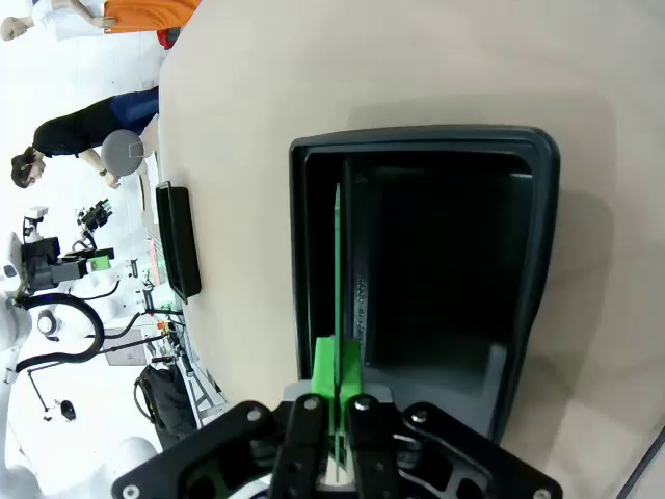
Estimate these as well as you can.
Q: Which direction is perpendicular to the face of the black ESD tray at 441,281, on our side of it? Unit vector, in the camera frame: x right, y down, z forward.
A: x=-0.81, y=0.18, z=-0.55
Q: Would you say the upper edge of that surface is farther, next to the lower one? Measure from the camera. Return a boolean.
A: False
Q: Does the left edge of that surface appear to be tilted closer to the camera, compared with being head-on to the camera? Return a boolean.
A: False
